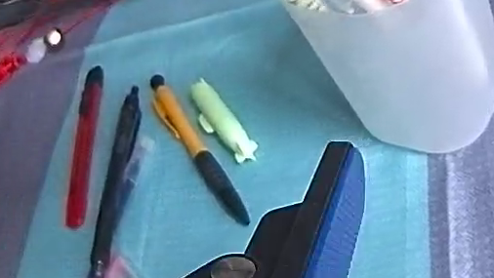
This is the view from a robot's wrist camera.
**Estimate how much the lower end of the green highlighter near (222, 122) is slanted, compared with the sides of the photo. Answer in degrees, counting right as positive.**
38

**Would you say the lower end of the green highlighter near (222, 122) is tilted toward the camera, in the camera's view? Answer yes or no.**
yes

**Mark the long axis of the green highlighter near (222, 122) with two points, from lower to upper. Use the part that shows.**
(252, 160) and (192, 83)

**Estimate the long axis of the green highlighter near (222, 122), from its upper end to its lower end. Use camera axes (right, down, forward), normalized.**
x=0.47, y=0.56, z=-0.68

